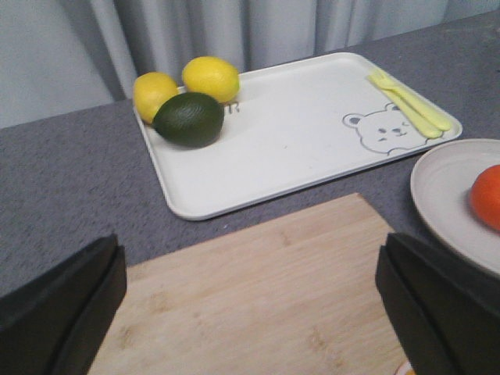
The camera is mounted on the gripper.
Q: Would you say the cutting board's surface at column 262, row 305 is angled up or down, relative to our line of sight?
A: Up.
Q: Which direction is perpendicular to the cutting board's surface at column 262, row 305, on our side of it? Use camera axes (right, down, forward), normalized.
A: [-0.01, -0.71, -0.71]
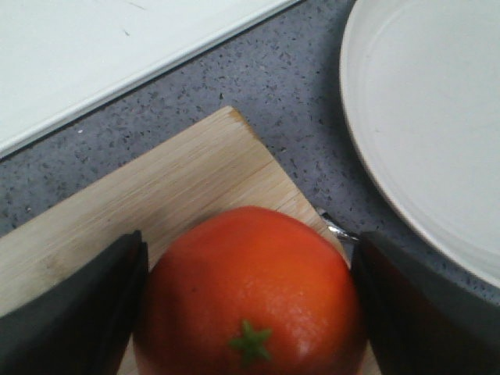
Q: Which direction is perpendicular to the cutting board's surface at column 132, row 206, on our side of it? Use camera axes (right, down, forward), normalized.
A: [0.13, -0.27, -0.95]
